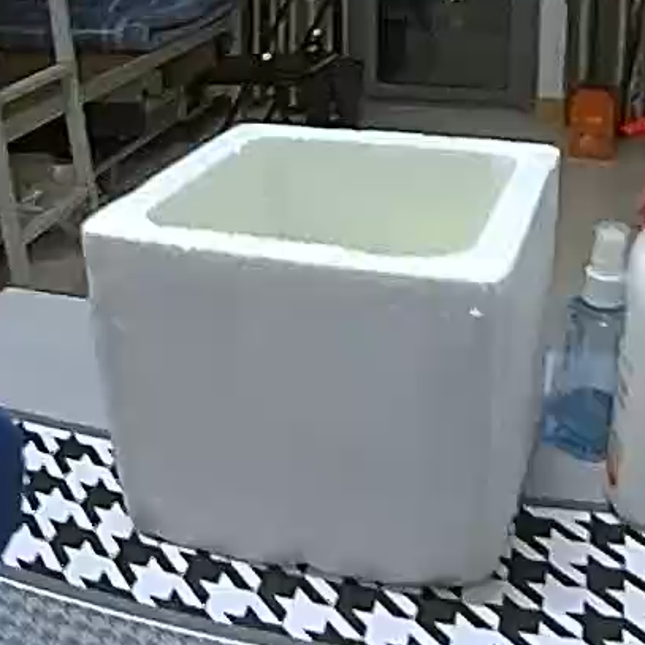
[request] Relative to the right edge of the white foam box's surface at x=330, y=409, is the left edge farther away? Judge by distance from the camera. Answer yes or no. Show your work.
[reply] Normal (right, down, forward): [-0.32, 0.46, -0.83]
Result: Yes.
